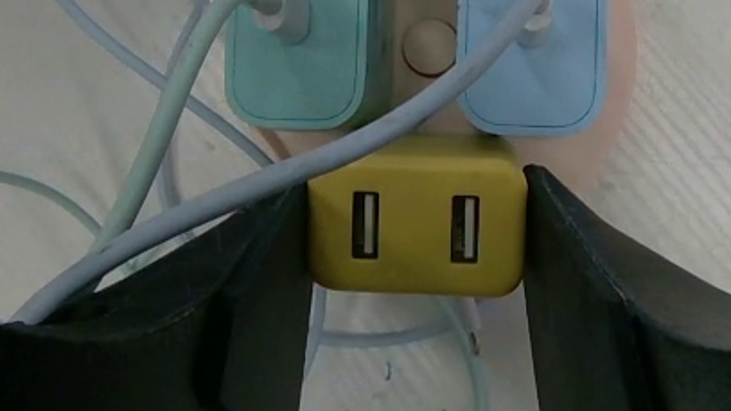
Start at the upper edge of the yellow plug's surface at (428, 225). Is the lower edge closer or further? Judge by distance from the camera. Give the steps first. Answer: Normal (right, down, forward): x=-0.09, y=0.15, z=-0.98
Result: further
